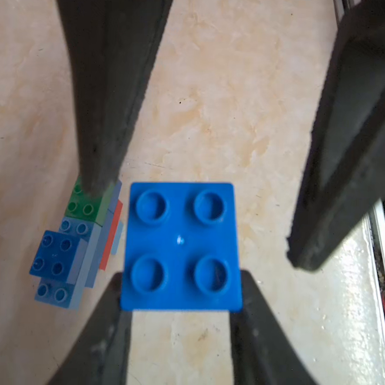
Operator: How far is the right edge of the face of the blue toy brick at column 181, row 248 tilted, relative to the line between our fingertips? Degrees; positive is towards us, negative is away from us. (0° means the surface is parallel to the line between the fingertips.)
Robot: 1
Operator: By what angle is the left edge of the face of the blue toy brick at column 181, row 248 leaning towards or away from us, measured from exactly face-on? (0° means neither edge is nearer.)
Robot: 0 deg
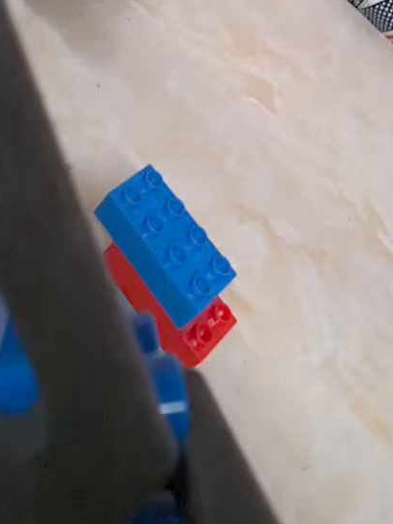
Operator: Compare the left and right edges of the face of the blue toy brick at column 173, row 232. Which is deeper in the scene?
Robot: Right
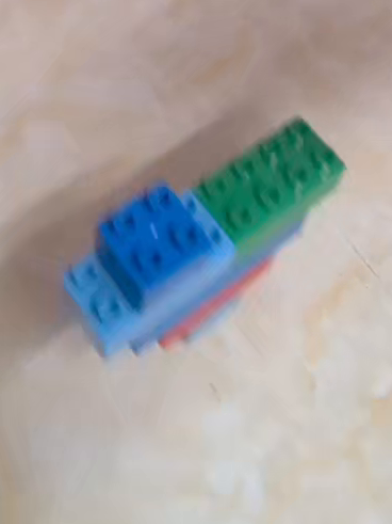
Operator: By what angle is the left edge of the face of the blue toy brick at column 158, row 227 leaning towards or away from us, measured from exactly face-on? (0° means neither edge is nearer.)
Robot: Towards by 2 deg
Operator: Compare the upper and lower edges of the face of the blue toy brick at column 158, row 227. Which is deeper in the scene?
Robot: Upper
